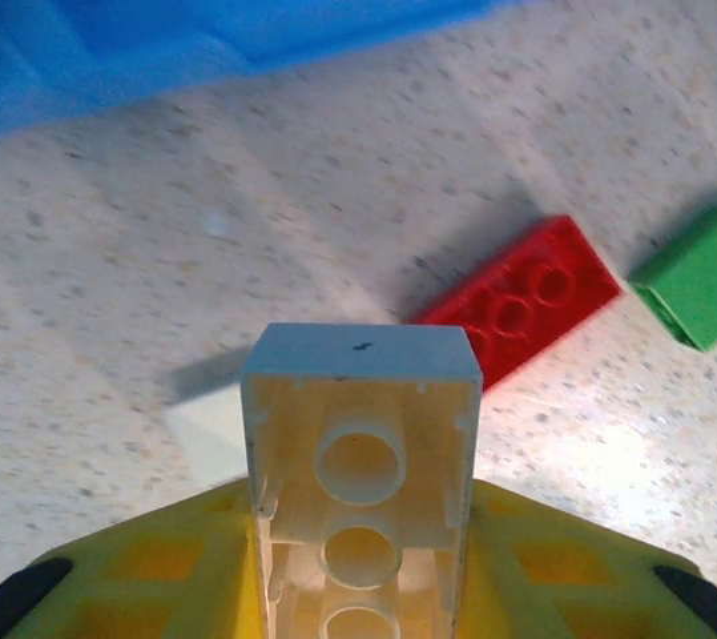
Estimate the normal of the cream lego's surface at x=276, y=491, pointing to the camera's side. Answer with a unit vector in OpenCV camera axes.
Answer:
x=-0.08, y=0.27, z=-0.96
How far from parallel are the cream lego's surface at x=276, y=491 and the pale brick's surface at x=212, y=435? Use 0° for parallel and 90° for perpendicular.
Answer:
7°
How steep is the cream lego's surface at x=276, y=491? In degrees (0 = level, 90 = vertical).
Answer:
6°
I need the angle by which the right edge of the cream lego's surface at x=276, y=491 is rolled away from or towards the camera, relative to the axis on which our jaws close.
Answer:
4° towards the camera
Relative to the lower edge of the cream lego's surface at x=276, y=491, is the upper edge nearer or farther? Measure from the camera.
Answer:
nearer
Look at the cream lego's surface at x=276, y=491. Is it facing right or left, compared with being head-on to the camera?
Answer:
left
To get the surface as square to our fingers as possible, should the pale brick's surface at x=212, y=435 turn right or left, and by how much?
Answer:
turn it 1° left
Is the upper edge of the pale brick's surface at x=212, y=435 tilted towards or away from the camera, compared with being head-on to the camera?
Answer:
towards the camera
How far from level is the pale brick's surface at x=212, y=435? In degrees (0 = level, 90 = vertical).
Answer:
1°
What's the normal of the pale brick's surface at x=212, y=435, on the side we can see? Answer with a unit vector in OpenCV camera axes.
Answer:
x=0.00, y=0.19, z=-0.98
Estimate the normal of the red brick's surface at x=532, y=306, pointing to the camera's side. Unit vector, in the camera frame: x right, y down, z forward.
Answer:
x=-0.05, y=0.15, z=-0.99
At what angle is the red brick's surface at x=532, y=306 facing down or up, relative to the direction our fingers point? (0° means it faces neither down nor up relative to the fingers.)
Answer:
19° up
